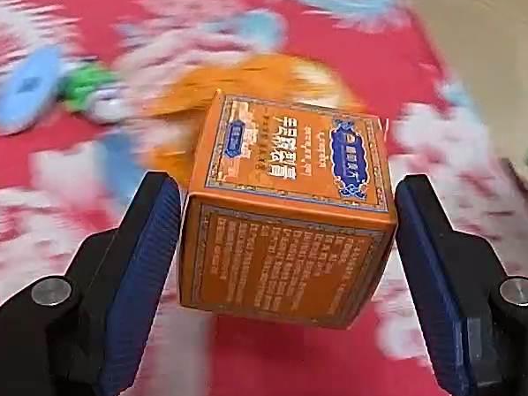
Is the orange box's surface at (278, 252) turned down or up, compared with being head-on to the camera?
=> down
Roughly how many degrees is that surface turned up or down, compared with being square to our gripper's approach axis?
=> 14° down
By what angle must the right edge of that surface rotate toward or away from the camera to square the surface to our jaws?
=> turn it 2° away from the camera
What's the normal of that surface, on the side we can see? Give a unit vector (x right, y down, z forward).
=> x=-0.07, y=0.71, z=-0.70
